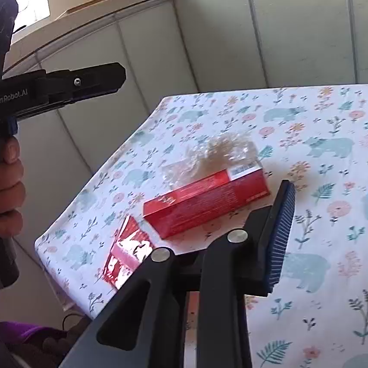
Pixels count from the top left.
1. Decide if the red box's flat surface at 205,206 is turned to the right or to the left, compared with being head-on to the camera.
Right.
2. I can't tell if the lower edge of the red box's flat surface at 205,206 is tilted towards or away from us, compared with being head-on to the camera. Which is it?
Away.
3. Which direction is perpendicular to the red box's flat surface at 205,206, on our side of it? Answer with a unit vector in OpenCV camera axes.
[0.09, 0.62, -0.78]
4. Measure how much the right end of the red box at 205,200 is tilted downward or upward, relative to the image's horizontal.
Up by 23°.
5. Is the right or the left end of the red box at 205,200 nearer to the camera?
Right.
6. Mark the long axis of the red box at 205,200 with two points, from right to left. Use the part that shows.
264,174 and 147,224
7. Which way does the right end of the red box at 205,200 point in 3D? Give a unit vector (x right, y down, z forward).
[0.90, -0.38, -0.21]
